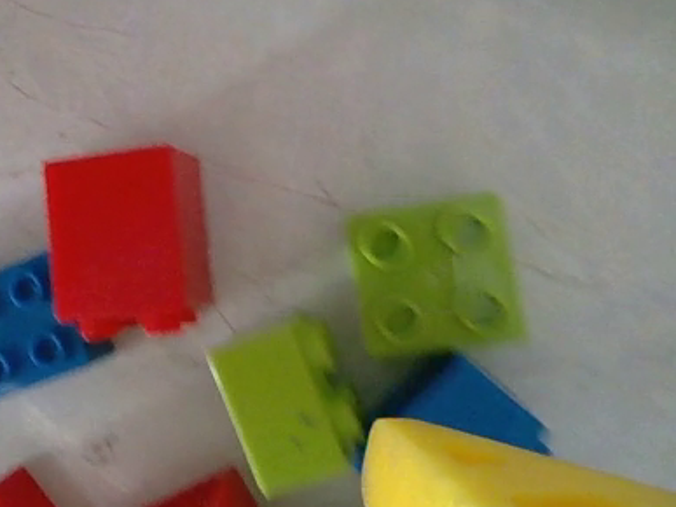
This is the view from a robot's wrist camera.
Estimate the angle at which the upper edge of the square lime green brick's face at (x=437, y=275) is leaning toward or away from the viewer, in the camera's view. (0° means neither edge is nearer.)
toward by 4 degrees
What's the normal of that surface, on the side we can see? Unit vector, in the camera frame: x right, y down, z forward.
(-0.02, 0.04, -1.00)
